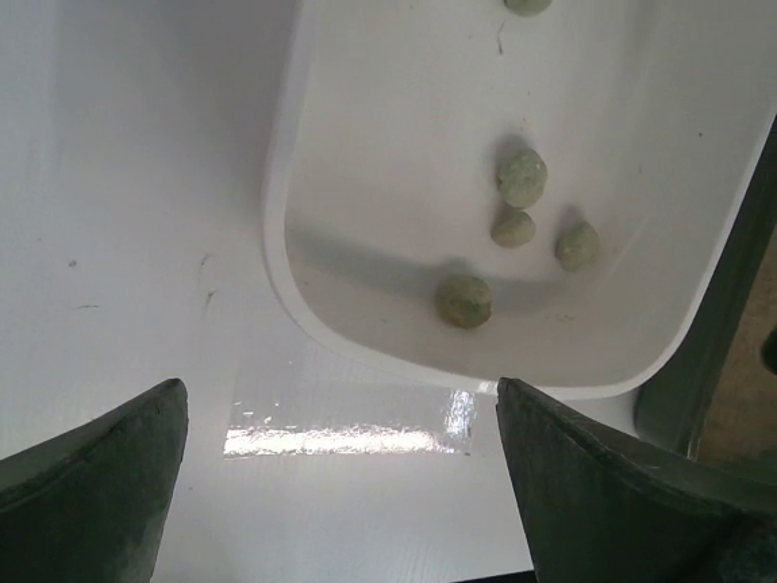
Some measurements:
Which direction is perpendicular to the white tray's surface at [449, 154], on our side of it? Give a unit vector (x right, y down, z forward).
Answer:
[0.45, 0.19, -0.87]
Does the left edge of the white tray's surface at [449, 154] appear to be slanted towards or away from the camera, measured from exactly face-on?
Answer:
Towards the camera
